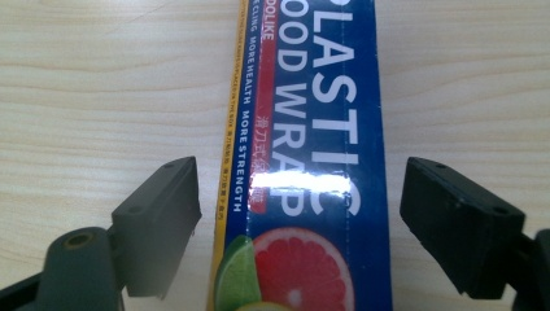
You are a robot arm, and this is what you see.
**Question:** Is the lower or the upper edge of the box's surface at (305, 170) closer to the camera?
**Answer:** Lower.

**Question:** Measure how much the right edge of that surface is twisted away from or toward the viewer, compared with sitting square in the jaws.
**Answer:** Toward by 2°.

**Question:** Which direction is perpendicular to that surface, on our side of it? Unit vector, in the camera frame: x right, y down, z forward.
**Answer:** (-0.03, -0.32, -0.95)

